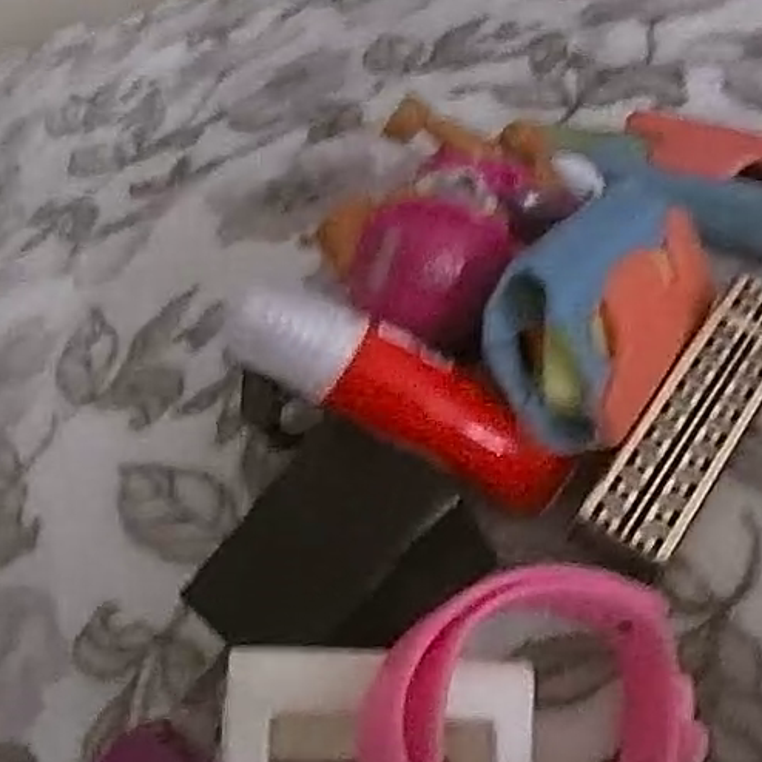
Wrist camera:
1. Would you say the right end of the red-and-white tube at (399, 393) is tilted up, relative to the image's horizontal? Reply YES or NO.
NO
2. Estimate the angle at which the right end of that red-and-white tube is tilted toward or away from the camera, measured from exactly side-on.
away by 3 degrees
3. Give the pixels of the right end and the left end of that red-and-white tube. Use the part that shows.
(560, 488) and (236, 305)
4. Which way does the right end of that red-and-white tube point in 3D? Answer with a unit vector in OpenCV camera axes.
(0.86, 0.51, 0.02)
